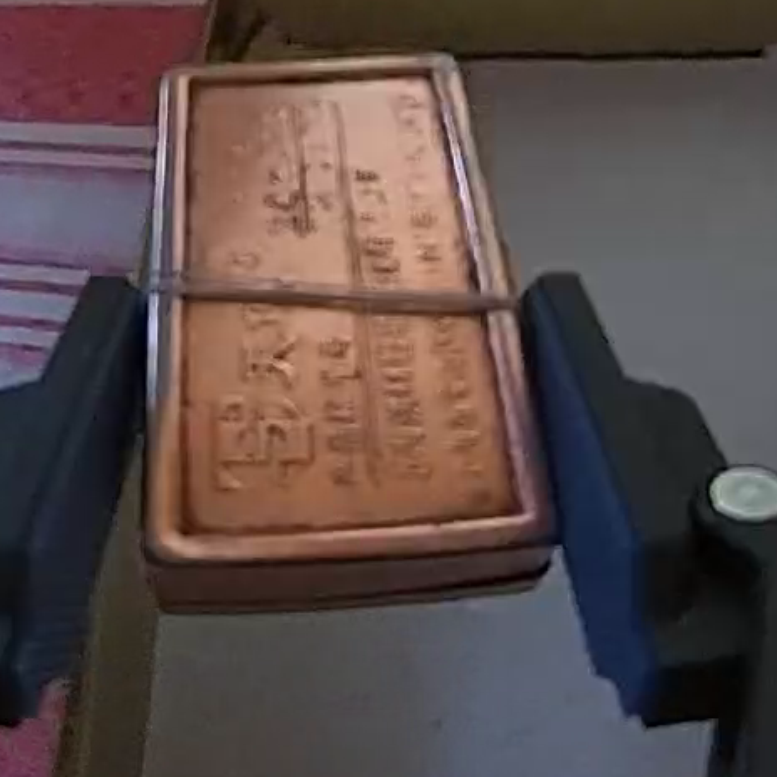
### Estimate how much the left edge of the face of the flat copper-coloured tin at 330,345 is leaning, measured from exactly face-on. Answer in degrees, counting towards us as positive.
0

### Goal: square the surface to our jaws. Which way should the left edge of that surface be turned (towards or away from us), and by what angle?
Turn it towards us by 1 degree

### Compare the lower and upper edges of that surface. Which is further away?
The upper edge

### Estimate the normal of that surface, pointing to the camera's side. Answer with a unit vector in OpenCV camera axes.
(0.04, -0.50, -0.87)

